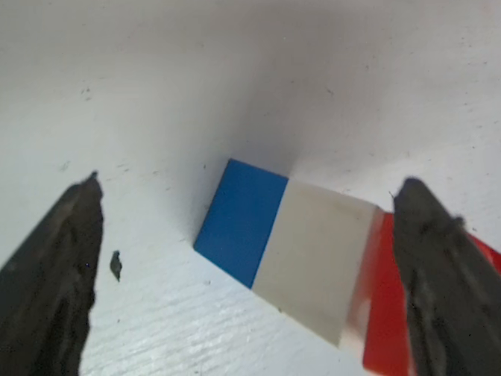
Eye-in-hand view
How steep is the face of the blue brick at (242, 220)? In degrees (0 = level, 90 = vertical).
90 degrees
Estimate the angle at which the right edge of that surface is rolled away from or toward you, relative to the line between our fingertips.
toward by 48 degrees
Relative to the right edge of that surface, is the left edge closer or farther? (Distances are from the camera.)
farther
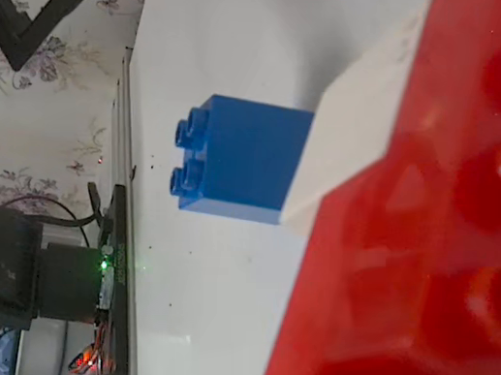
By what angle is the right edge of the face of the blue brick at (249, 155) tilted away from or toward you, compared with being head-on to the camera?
away by 7 degrees
